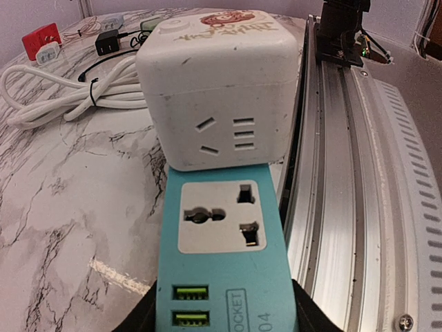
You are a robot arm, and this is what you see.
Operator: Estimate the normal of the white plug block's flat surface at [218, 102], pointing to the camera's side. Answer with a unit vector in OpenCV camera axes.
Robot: (0.04, 0.72, -0.69)
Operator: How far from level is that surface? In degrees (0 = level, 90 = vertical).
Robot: 87 deg
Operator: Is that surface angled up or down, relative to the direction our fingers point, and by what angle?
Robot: 23 deg down
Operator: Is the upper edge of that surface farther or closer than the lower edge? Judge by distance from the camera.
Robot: closer
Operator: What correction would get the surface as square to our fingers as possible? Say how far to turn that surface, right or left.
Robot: turn it 3 deg left
